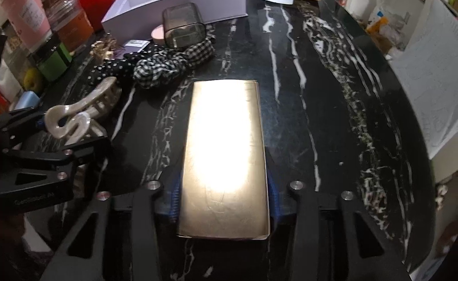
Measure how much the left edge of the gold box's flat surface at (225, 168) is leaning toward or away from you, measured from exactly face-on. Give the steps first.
Normal (right, down, forward): x=-0.04, y=-0.41, z=-0.91
Result: Away from me by 4 deg
